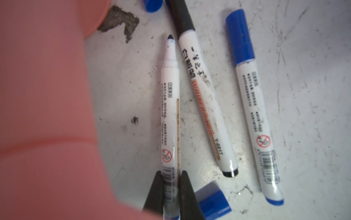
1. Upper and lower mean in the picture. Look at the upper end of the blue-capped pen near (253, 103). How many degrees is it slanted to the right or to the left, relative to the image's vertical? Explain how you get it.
Ends: upper (234, 11); lower (275, 205)
Result: 12° to the left
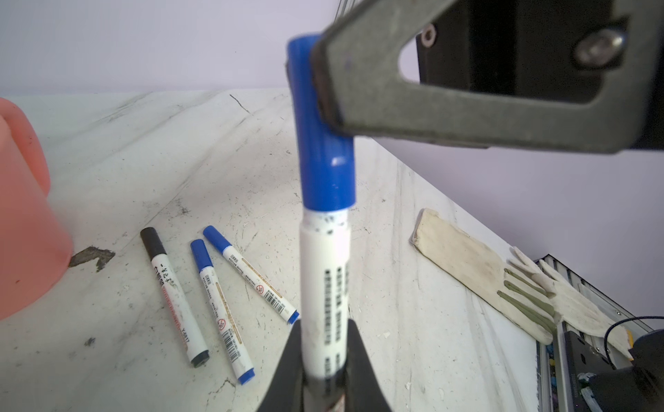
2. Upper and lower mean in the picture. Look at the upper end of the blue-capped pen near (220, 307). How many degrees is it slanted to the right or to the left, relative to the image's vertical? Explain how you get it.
Ends: upper (195, 239); lower (247, 382)
Result: 20° to the left
